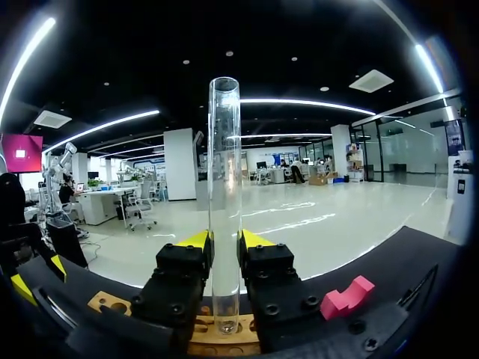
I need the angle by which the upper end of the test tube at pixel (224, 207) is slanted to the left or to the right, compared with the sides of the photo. 0°.
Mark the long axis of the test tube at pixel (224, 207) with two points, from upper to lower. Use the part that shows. (226, 77) and (226, 334)
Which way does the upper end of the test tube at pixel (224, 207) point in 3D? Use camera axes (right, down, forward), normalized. x=0.00, y=-1.00, z=0.04
